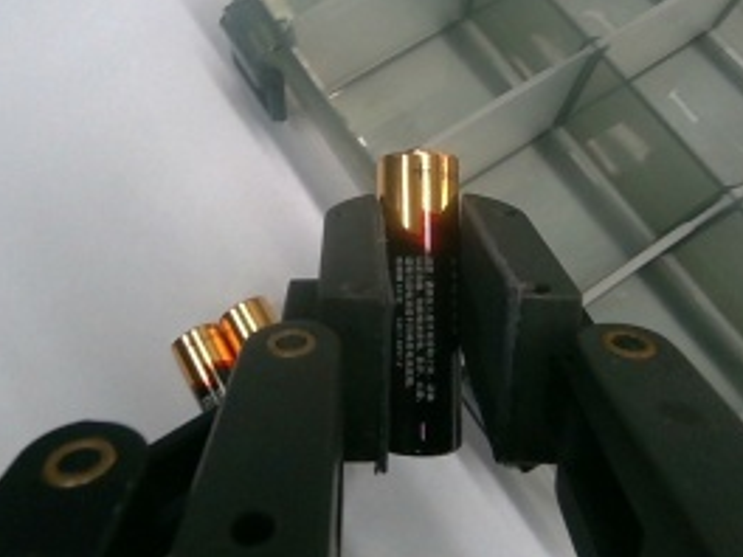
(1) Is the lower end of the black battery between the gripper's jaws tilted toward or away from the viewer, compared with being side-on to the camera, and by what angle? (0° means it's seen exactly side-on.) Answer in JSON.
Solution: {"direction": "toward", "degrees": 1}
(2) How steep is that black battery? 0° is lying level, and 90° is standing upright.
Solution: 10 degrees
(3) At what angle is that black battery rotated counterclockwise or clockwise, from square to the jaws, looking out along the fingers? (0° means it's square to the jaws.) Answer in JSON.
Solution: {"direction": "none", "degrees": 0}
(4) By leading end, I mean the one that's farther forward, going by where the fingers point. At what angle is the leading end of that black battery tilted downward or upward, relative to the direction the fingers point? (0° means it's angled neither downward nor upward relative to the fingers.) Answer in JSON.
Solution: {"direction": "up", "degrees": 64}
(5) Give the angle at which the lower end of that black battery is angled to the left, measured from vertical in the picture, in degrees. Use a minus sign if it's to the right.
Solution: -1
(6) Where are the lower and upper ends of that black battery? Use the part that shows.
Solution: (x=426, y=454) and (x=421, y=150)
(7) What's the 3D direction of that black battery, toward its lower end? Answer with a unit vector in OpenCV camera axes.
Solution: [0.00, 1.00, -0.05]
